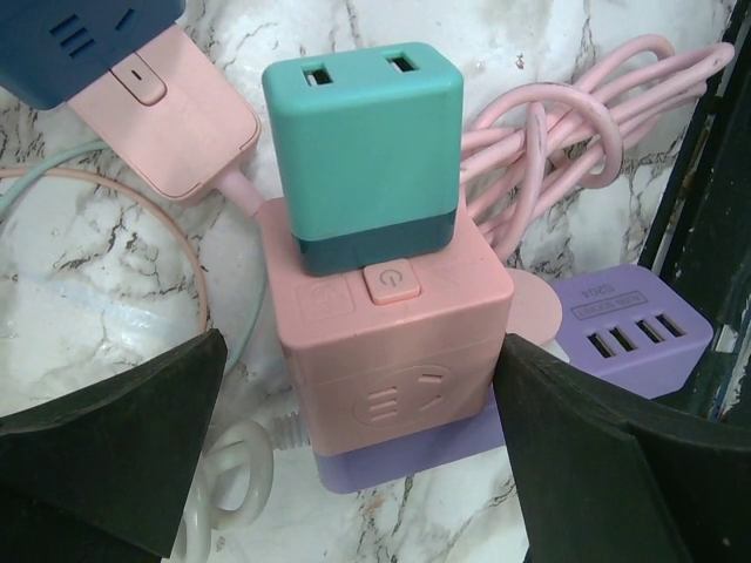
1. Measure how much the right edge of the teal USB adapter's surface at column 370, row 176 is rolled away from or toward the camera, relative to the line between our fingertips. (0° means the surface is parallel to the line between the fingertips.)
15° away
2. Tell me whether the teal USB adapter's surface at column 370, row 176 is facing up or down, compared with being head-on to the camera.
Down
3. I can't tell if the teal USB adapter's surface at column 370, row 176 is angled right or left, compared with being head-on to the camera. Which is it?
Right
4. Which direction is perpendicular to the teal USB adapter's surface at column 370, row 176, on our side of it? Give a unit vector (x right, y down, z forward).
x=0.26, y=0.65, z=-0.72
